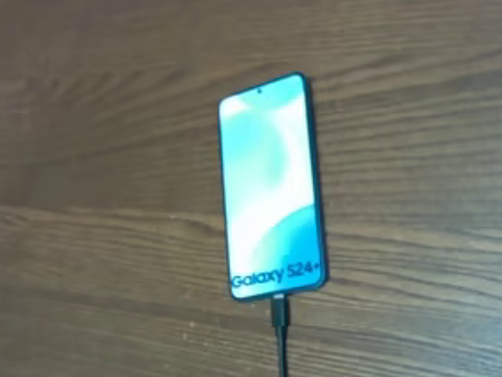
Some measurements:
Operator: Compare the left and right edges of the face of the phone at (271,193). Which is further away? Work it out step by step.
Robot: Normal (right, down, forward): (-0.53, -0.29, -0.80)
Result: Left.
